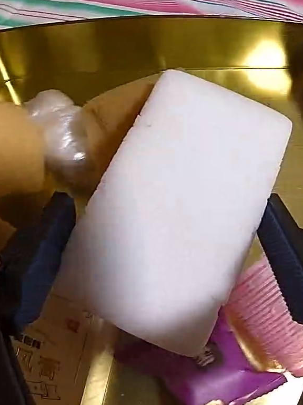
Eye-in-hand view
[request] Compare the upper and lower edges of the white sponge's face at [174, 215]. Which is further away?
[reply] the upper edge
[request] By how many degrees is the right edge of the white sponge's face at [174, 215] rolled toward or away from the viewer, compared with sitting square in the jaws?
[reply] away from the viewer by 2°
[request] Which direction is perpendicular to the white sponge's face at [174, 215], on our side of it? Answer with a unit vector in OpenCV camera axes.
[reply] x=0.01, y=-0.26, z=-0.96
